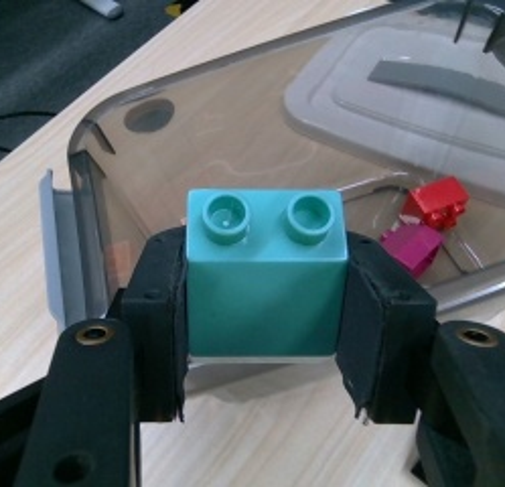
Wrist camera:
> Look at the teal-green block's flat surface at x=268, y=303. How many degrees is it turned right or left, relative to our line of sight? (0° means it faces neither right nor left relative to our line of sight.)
4 degrees right
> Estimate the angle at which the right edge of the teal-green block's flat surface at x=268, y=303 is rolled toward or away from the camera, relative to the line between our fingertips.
2 degrees toward
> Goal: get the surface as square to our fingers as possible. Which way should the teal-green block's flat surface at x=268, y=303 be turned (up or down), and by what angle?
turn it 1 degree up
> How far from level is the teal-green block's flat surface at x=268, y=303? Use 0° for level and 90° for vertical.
49 degrees
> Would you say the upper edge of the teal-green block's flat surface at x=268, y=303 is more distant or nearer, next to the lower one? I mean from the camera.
nearer
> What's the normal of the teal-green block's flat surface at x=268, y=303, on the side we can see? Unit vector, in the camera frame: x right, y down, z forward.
x=0.04, y=0.31, z=-0.95
